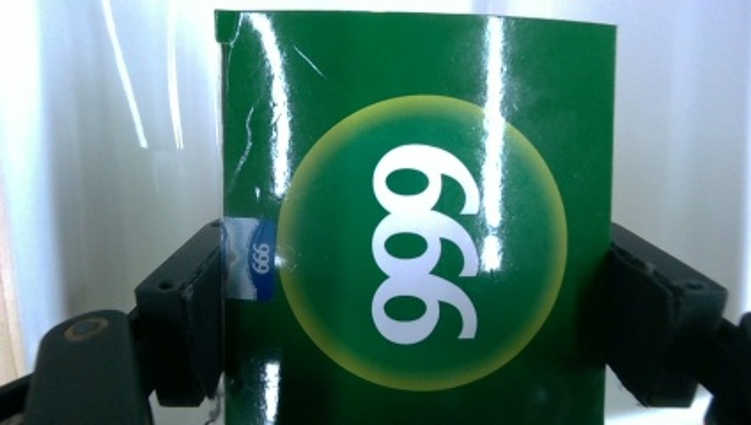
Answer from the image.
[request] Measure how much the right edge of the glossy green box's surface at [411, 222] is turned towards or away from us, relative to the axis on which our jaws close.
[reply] Away from us by 2°.
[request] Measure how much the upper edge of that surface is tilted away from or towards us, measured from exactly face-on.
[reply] Towards us by 6°.
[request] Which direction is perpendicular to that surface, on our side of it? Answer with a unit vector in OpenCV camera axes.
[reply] [0.04, 0.07, -1.00]
